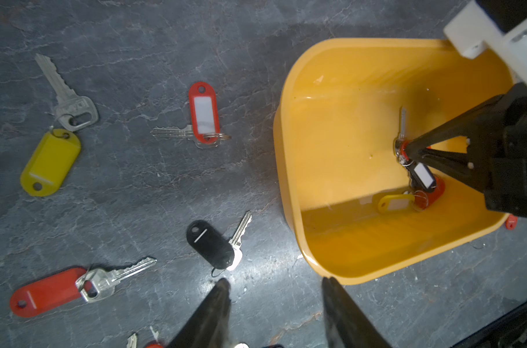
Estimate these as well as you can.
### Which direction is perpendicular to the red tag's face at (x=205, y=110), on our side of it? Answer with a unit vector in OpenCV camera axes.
x=0.20, y=0.00, z=-0.98

